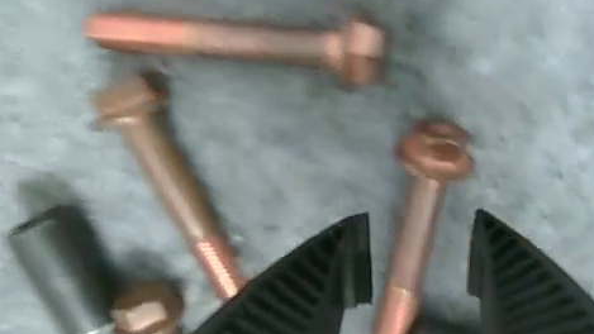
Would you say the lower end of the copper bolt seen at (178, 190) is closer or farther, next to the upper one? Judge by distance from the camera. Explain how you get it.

Ends: lower (237, 293); upper (115, 83)
Axis, upper to lower (right, down, forward): (0.42, 0.86, 0.30)
Result: Farther.

